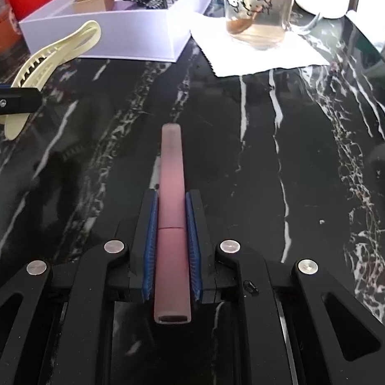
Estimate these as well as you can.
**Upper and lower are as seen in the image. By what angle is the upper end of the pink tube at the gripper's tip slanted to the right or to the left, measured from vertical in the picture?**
1° to the left

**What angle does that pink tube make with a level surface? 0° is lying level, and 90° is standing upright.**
19°

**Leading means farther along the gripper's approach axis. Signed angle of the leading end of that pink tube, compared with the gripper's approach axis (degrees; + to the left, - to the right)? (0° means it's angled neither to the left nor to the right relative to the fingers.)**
0

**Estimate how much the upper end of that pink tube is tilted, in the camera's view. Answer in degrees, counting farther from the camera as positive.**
49

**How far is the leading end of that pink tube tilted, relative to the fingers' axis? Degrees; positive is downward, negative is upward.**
-13

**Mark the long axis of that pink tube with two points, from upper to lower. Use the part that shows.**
171,123 and 173,324

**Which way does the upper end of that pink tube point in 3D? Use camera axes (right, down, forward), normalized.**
x=-0.07, y=-0.67, z=0.74

